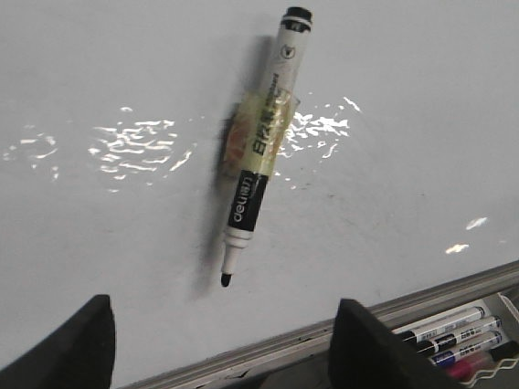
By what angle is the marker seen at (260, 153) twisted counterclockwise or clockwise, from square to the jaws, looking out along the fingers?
CW by 13°
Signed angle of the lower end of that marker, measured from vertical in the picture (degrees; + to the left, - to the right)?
15
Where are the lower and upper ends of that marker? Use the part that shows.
(224, 286) and (299, 7)
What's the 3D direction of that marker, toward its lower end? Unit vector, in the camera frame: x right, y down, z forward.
[-0.26, 0.96, 0.09]
